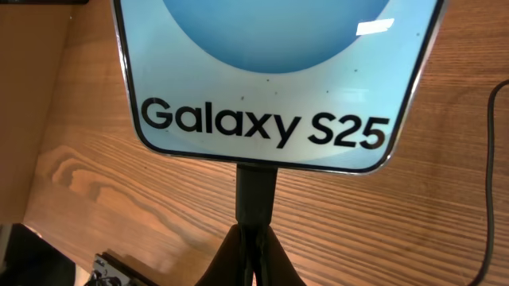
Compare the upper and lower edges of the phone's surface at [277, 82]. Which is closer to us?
Upper
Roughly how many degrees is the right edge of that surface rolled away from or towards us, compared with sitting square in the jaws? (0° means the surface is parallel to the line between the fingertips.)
6 deg towards
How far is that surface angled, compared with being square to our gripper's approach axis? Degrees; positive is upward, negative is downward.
-1
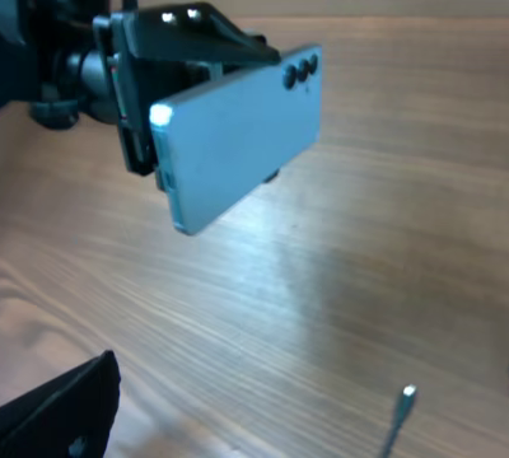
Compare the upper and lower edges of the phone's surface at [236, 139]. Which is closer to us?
Upper
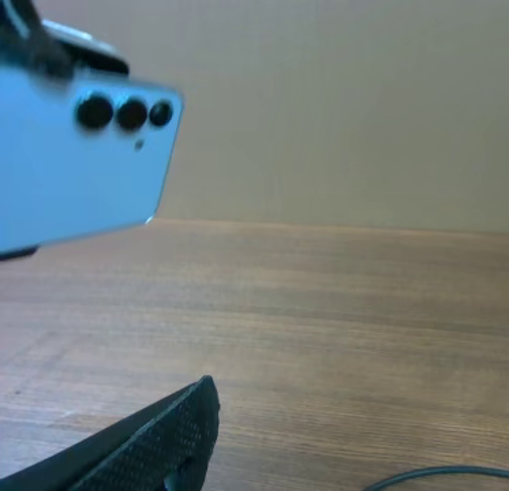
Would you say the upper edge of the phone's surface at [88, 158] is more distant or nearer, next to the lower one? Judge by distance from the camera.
Nearer
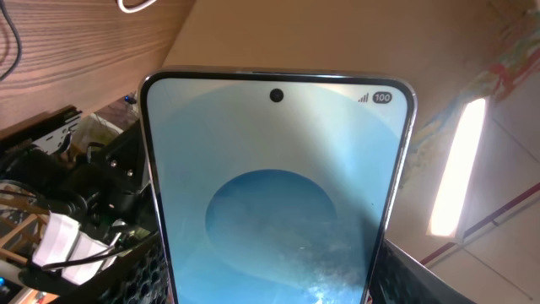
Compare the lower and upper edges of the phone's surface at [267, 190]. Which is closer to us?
Upper
